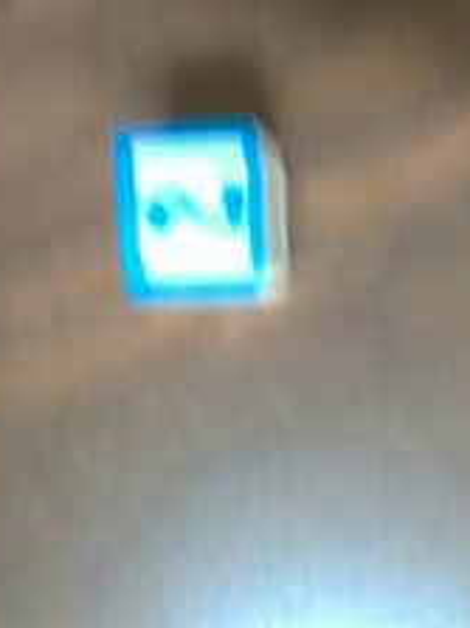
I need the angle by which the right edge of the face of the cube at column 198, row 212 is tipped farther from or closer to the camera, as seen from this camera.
closer by 13°
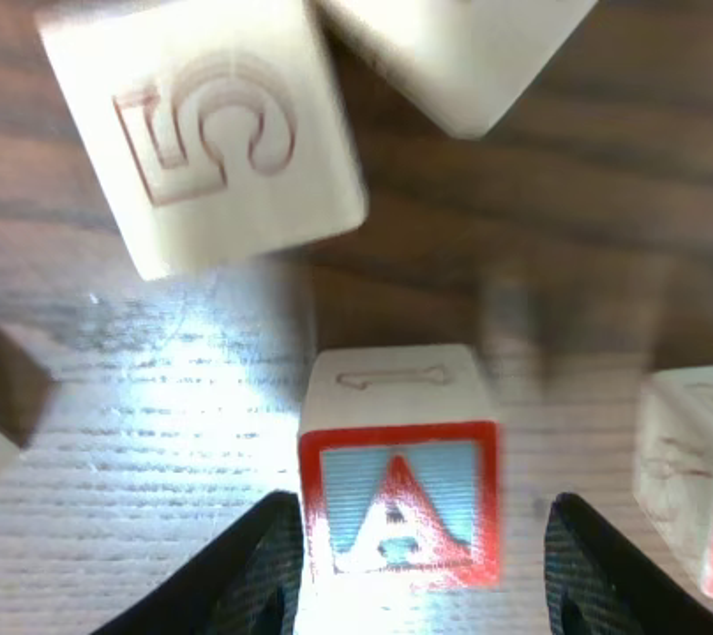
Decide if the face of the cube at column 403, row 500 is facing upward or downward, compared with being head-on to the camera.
down
